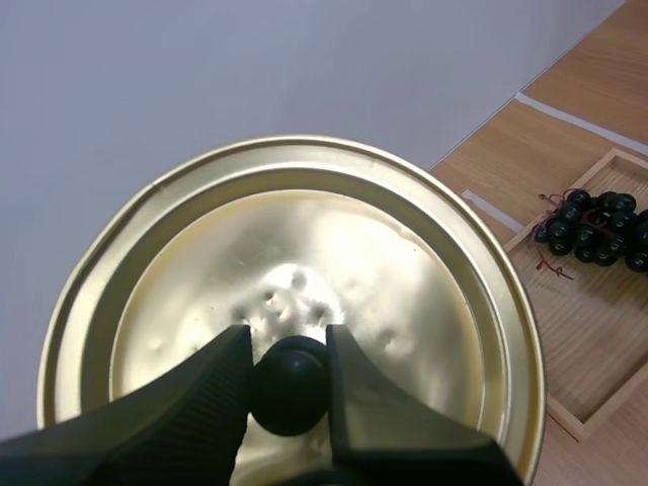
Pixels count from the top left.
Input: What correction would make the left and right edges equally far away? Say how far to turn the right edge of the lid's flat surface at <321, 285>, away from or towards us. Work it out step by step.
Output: Normal (right, down, forward): (-0.06, -0.13, -0.99)
Result: Turn it away from us by 4°.
